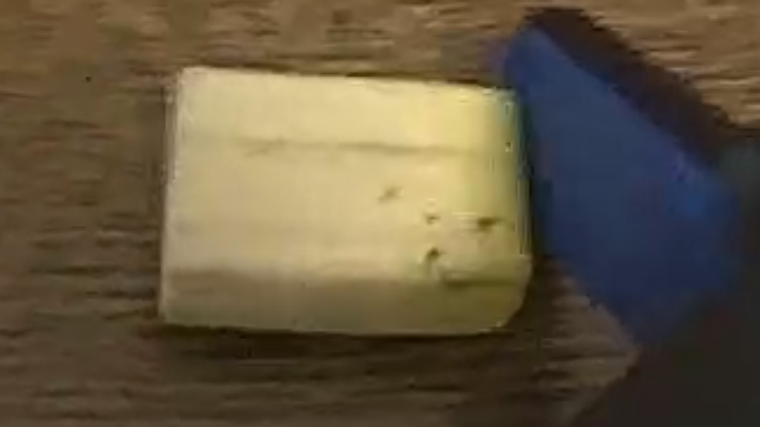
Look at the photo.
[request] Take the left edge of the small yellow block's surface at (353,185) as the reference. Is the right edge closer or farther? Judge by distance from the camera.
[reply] farther
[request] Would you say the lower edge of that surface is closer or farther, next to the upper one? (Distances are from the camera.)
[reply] closer
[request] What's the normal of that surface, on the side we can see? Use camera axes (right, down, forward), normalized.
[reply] (0.15, -0.47, -0.87)
